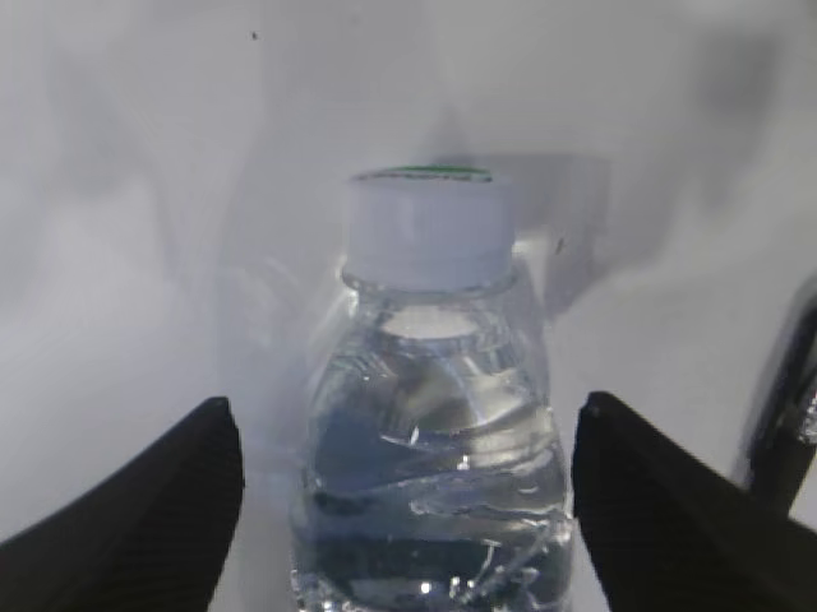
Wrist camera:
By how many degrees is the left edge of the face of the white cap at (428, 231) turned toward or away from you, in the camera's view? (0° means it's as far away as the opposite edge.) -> Toward by 5 degrees.
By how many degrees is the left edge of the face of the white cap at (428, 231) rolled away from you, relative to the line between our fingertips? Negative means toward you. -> -2
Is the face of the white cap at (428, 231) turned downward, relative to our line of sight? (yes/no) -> Yes.
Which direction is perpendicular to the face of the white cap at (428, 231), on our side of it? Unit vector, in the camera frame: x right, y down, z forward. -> x=0.06, y=0.34, z=-0.94
